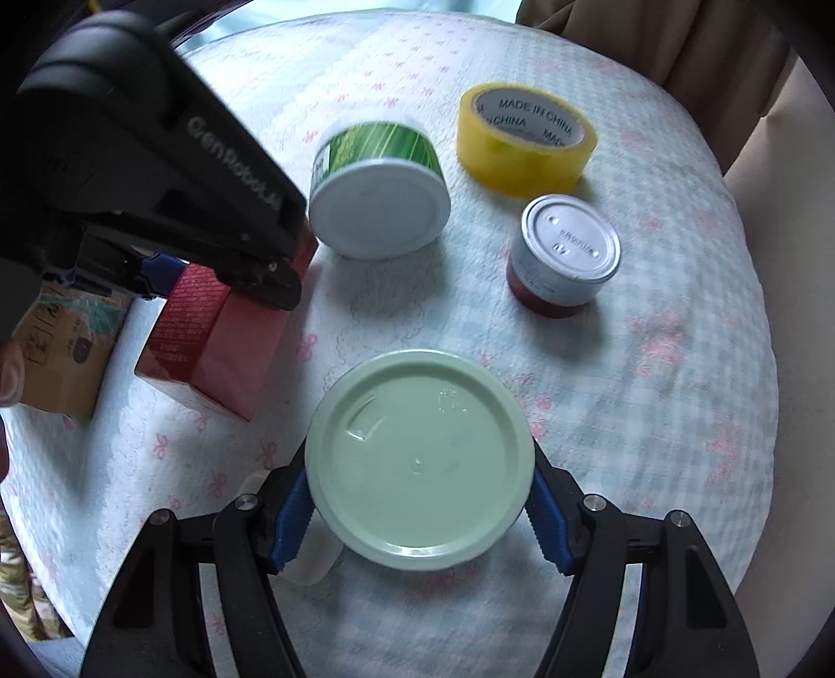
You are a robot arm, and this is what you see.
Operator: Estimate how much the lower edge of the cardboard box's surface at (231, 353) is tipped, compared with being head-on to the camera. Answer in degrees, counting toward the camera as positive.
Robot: -7
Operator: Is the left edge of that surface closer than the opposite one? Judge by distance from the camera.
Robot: Yes.
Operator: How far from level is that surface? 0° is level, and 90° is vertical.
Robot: 81°.
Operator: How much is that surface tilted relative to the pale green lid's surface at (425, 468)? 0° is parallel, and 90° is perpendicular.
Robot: 81°.
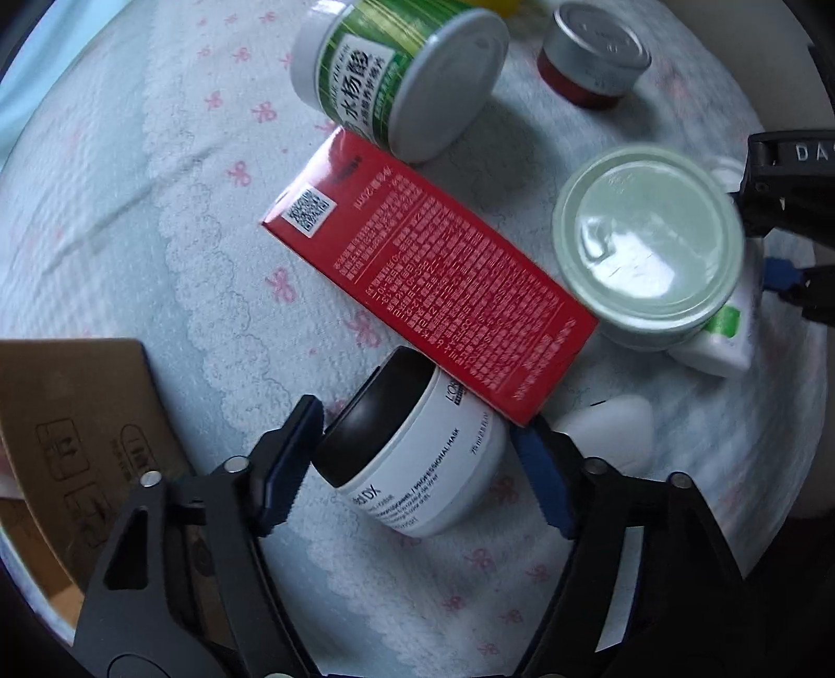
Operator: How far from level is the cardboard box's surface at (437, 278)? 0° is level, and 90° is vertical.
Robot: 2°.
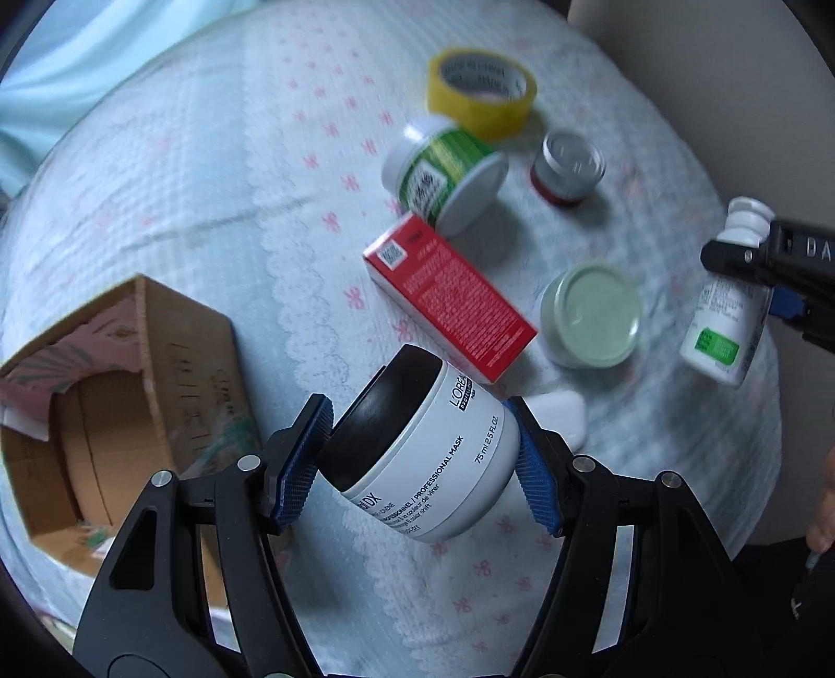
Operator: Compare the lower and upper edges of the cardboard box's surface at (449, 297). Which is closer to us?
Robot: Lower.
